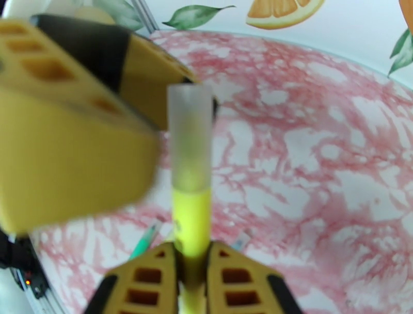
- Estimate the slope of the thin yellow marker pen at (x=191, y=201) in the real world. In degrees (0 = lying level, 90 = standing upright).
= 42°
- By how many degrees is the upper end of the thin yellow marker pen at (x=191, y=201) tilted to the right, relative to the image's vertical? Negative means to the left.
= -1
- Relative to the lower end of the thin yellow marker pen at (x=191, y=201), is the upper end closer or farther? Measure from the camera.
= closer
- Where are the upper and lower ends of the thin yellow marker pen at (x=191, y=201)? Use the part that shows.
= (x=189, y=83) and (x=195, y=313)
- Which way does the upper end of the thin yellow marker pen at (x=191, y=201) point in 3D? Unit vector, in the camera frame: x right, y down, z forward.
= (-0.01, -0.97, -0.24)
